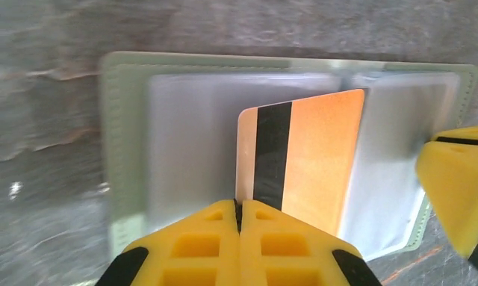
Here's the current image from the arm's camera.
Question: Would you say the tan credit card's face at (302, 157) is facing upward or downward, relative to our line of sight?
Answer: downward

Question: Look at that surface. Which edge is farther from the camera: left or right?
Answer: the right edge

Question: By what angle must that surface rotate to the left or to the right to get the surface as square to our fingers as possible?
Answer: turn it 25 deg to the left

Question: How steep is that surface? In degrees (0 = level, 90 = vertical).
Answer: 5 deg

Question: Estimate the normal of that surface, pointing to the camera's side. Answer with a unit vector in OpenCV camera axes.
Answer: [0.41, 0.38, -0.83]

